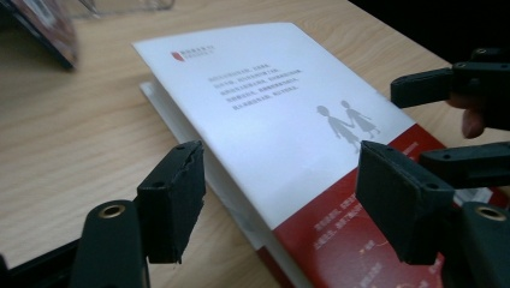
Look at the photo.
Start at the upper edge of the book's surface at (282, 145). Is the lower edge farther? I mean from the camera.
no
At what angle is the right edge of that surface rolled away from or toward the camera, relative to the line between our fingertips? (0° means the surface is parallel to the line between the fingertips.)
away by 13 degrees
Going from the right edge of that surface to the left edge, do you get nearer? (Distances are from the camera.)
yes
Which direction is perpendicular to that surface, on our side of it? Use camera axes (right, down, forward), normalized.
(0.22, -0.61, -0.76)
